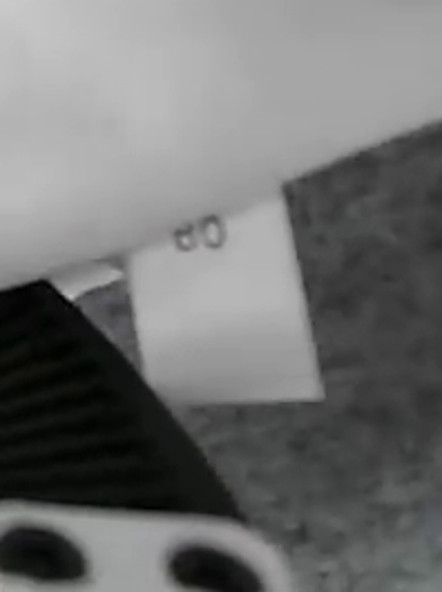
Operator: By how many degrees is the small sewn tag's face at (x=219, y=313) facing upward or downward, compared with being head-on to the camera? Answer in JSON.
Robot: {"direction": "down", "degrees": 7}
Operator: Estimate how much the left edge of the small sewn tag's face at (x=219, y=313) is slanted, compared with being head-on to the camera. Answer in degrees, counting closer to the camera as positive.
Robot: 13
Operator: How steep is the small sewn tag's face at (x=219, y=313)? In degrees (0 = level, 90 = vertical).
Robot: 38 degrees
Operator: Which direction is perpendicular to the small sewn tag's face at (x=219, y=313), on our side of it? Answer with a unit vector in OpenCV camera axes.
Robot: [0.22, 0.10, -0.97]
